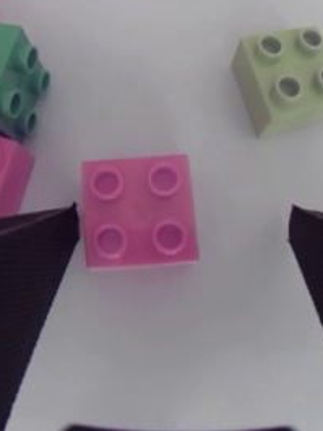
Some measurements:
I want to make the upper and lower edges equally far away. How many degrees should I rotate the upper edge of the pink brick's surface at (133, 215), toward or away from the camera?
Turn it toward the camera by 8°
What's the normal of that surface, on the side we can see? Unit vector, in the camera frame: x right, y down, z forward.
x=-0.01, y=-0.14, z=-0.99
